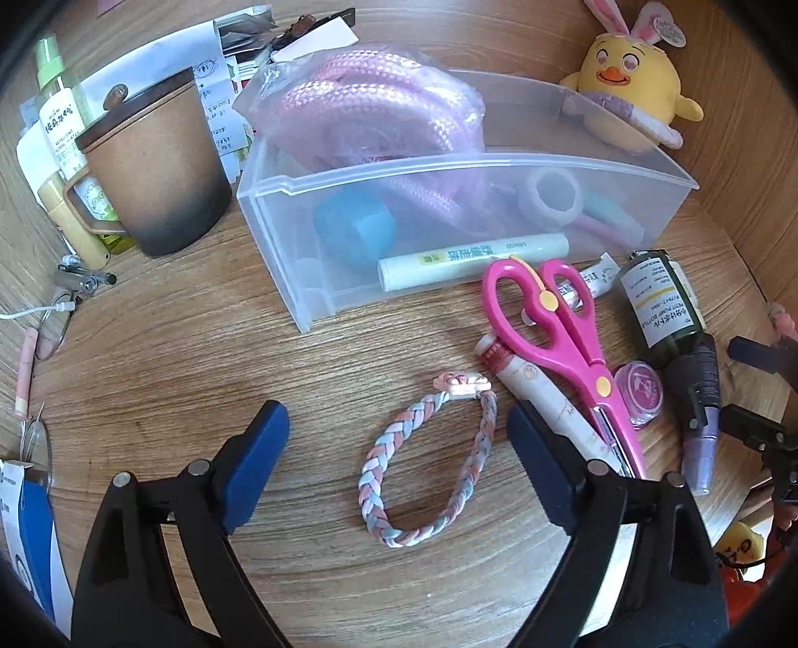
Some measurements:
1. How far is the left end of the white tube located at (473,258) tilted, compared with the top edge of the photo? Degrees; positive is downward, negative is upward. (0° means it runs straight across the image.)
12
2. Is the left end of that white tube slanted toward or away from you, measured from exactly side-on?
toward
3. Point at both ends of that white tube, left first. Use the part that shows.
(379,279) and (567,240)
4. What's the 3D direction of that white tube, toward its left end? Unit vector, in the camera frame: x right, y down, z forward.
(-0.96, 0.25, -0.12)
